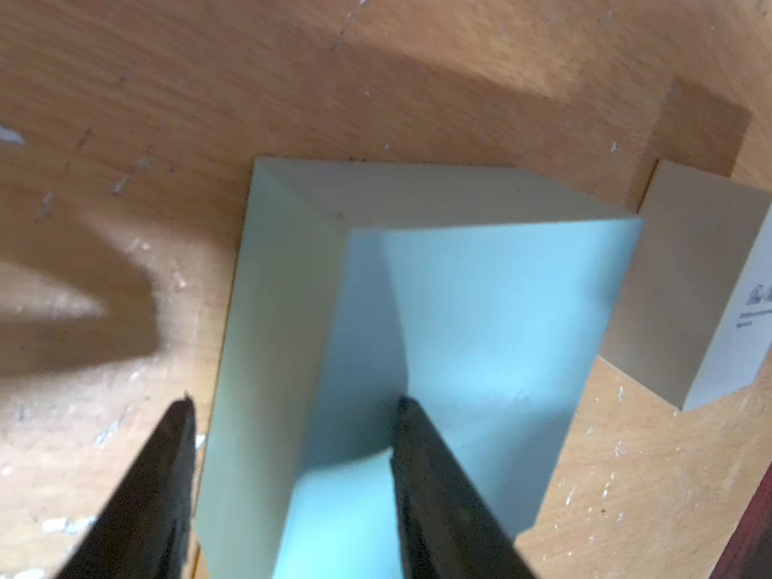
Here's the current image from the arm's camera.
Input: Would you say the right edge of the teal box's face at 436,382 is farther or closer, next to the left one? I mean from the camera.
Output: farther
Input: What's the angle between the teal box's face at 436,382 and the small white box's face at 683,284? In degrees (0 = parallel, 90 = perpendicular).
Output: 85 deg
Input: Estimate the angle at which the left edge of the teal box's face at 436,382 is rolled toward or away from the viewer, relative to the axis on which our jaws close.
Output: 27 deg toward
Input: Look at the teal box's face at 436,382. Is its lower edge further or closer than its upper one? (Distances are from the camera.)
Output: further
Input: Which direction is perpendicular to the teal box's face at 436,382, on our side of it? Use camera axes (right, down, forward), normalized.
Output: x=0.62, y=0.48, z=-0.63
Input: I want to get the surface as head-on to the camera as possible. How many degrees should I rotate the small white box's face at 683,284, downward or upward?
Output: turn it 6 deg up
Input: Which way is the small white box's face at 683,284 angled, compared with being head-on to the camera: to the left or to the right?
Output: left
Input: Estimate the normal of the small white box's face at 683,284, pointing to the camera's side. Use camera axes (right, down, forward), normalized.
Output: x=-0.68, y=0.09, z=-0.73
